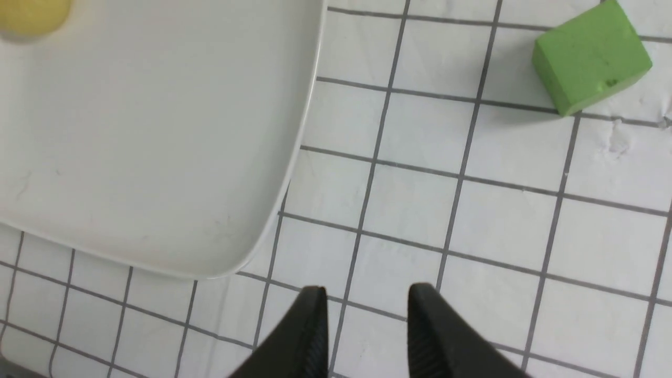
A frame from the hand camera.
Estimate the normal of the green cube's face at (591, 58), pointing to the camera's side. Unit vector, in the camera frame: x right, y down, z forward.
x=-0.33, y=-0.04, z=-0.94
